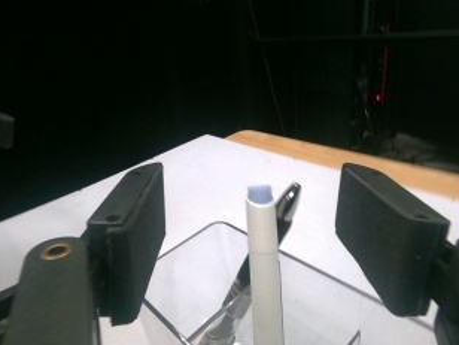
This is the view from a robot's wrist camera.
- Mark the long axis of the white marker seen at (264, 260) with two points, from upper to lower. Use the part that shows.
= (261, 185) and (268, 344)
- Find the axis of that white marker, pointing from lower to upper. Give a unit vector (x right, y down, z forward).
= x=-0.05, y=-0.99, z=-0.13
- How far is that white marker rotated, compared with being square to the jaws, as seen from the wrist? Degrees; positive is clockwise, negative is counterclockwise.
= -4
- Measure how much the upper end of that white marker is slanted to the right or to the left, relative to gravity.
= 2° right.
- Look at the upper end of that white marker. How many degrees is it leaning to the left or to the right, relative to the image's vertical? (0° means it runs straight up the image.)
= 2° left.
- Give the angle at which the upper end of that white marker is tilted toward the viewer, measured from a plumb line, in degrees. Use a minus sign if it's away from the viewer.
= -20
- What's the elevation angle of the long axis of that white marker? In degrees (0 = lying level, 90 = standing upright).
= 70°.
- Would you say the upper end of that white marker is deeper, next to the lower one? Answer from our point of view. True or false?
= False.
